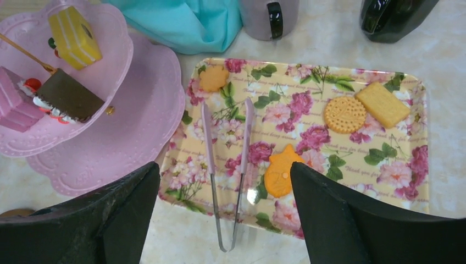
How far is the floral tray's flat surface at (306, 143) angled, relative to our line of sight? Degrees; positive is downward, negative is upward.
-18
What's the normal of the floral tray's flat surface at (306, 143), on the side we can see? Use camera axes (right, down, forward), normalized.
x=-0.19, y=-0.35, z=-0.92
